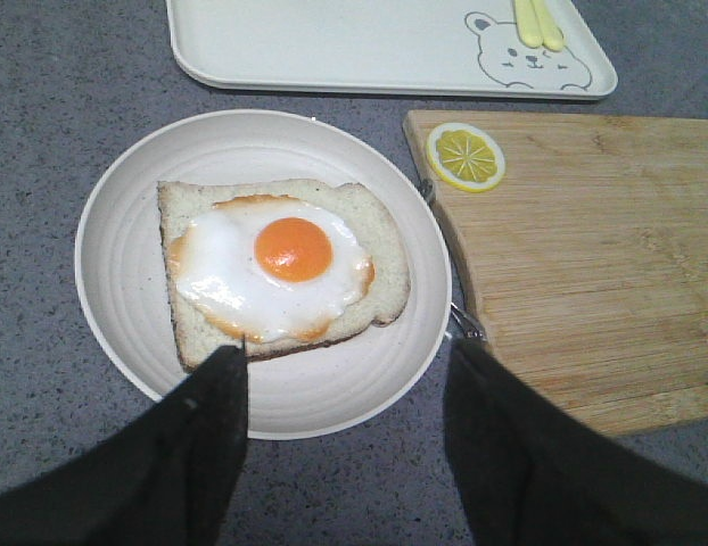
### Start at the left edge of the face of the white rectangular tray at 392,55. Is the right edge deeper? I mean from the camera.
Yes

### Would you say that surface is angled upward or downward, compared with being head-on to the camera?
Upward

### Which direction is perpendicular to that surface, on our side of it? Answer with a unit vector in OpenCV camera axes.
[0.27, -0.47, -0.84]

